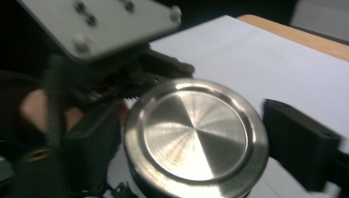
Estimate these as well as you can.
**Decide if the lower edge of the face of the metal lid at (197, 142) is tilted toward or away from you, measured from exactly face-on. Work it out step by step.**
Normal (right, down, forward): [0.05, -0.59, -0.80]
Result: toward

